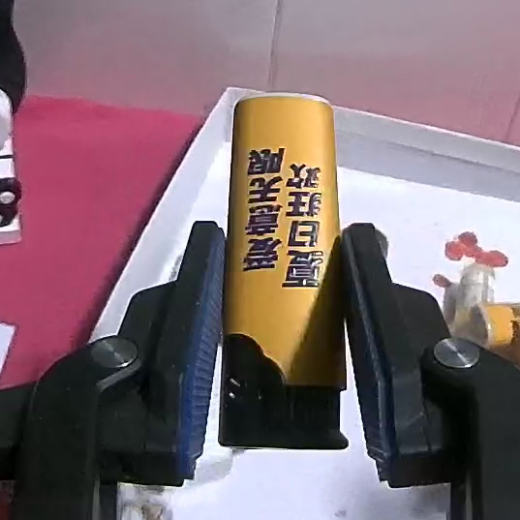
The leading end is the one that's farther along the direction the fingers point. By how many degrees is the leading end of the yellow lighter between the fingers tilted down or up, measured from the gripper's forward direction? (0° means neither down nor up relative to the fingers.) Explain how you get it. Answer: Ends: upper (283, 94); lower (276, 448)
Axis, lower to upper (right, down, forward): [0.03, -0.95, 0.30]
Fingers: [0.02, -0.51, 0.86]
Result: up by 42 degrees
